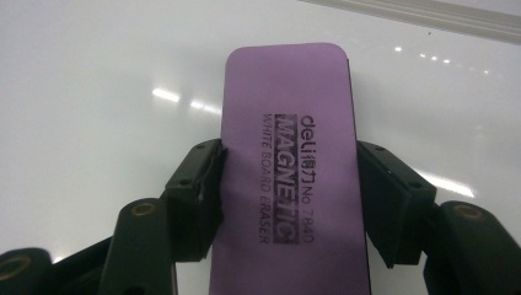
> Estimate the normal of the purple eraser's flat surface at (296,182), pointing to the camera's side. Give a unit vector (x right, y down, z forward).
x=-0.11, y=-0.30, z=-0.95
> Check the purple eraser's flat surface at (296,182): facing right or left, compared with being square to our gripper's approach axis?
left
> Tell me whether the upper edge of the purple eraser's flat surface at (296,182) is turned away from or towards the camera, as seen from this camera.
away from the camera
